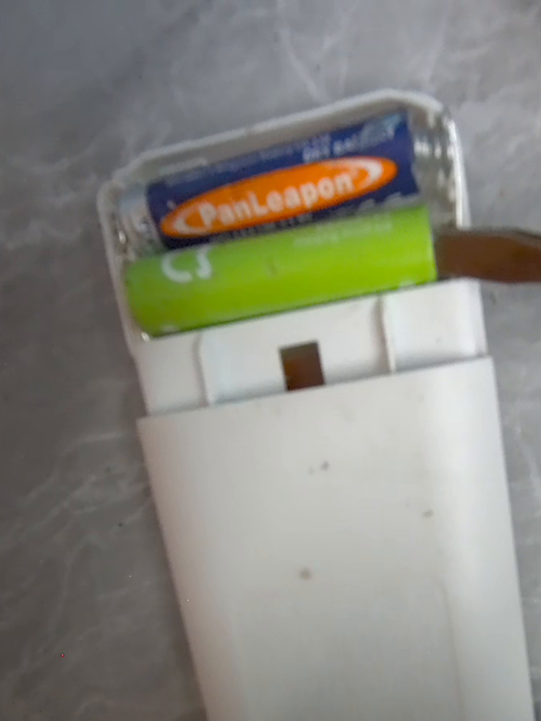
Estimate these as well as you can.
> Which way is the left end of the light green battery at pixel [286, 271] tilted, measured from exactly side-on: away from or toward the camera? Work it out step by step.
Ends: left [129, 304]; right [433, 240]
Axis, right to left (right, down, forward): [-0.94, 0.19, 0.29]
Result: away from the camera
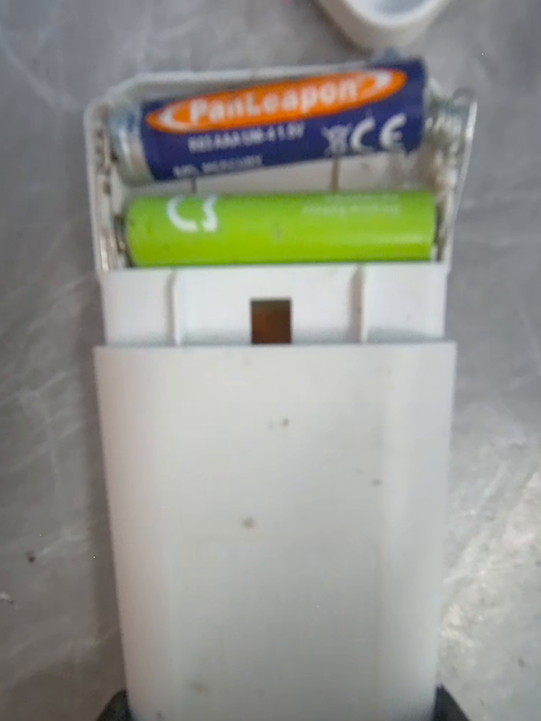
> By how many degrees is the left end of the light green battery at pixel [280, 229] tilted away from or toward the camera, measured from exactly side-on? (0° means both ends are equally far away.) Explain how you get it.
Ends: left [124, 234]; right [436, 224]
Axis, right to left (right, down, forward): [-1.00, 0.02, 0.07]
Result: 3 degrees away from the camera
